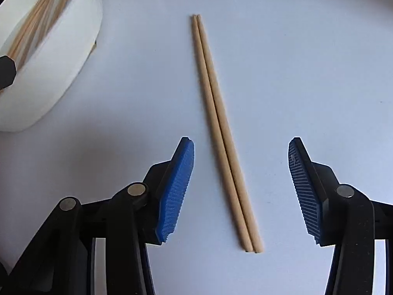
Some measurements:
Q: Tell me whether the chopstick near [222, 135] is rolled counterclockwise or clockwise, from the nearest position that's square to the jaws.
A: counterclockwise
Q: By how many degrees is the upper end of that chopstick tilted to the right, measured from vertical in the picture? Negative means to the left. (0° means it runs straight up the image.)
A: -14
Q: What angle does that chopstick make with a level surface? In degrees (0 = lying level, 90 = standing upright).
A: 0 deg
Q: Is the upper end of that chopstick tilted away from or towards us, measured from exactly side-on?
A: away from us
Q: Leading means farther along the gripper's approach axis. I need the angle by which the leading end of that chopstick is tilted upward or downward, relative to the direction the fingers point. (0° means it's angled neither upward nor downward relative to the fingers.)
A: upward by 46 deg
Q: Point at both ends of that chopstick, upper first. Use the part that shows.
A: [195, 15] and [254, 254]
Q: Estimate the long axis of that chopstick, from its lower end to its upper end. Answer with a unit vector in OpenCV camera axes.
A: (-0.18, -0.94, 0.29)
